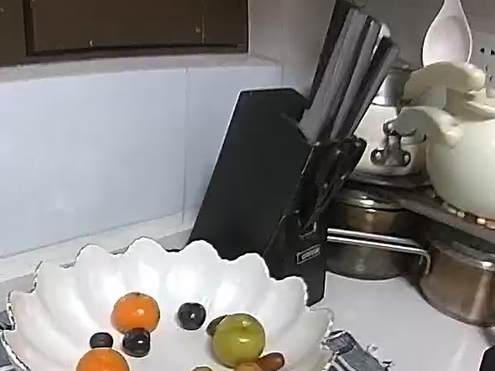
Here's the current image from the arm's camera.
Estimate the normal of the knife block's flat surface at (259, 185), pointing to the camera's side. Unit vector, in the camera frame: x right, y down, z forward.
x=-0.68, y=0.15, z=-0.72
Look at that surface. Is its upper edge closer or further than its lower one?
Closer
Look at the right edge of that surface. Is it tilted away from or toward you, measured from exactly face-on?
Toward
